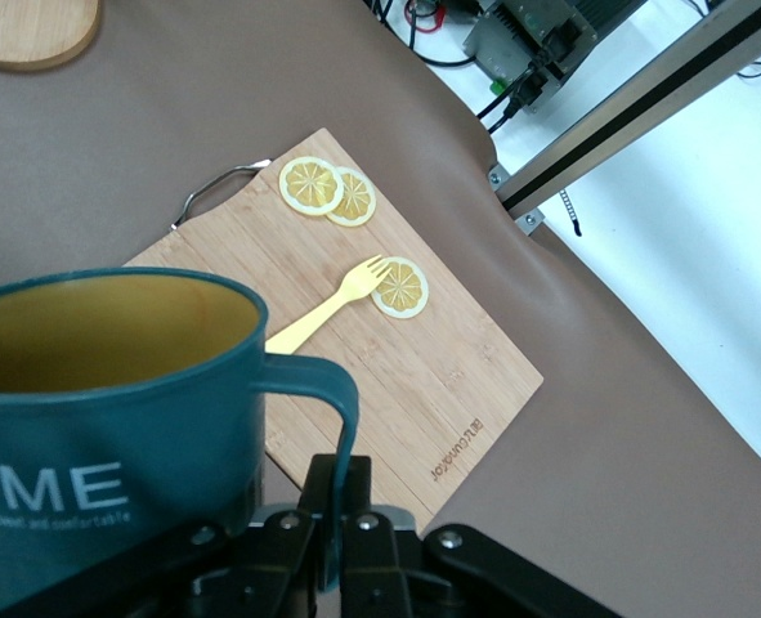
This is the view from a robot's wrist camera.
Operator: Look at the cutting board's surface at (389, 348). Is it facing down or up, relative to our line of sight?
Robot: up
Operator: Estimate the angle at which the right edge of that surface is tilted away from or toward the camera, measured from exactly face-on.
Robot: away by 21 degrees
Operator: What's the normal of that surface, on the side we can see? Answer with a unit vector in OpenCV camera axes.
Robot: x=0.33, y=-0.22, z=-0.92
